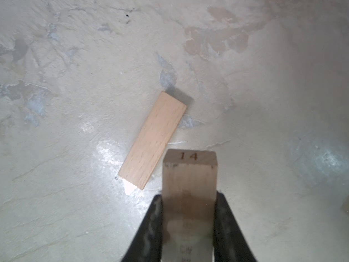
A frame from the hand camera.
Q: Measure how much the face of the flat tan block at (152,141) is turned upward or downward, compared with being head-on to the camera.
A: 10 degrees downward
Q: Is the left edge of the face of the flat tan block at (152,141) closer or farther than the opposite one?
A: Farther
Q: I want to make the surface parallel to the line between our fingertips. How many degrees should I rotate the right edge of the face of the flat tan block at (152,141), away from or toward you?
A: Turn it 1 degree away from me
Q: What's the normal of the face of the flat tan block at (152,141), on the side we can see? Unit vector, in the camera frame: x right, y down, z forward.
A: x=-0.08, y=0.13, z=-0.99
